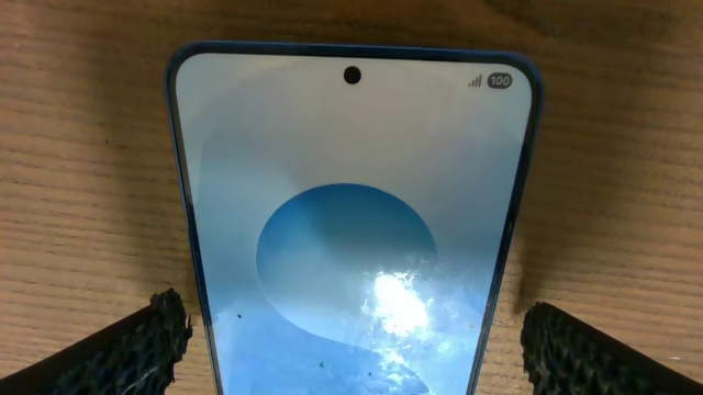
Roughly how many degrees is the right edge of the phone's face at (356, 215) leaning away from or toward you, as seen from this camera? 0 degrees
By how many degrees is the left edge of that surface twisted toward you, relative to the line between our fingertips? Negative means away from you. 0
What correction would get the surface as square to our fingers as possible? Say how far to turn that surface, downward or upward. Turn it 4 degrees down
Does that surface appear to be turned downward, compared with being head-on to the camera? Yes
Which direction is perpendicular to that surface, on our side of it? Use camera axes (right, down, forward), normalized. [-0.01, 0.38, -0.93]
